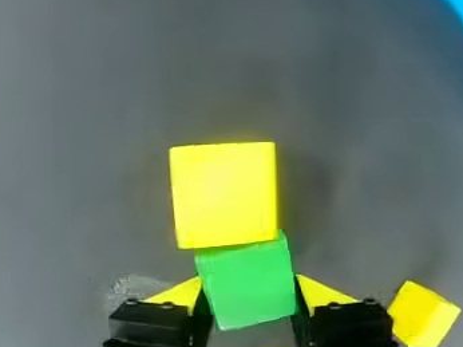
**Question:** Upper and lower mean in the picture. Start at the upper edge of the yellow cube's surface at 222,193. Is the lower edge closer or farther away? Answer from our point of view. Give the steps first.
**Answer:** Normal (right, down, forward): [0.06, 0.09, -0.99]
Result: Farther away

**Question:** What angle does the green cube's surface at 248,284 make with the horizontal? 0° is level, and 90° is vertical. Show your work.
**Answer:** Normal (right, down, forward): [0.02, -0.05, -1.00]
Up: [0.09, 0.10, -0.99]
Result: 10°

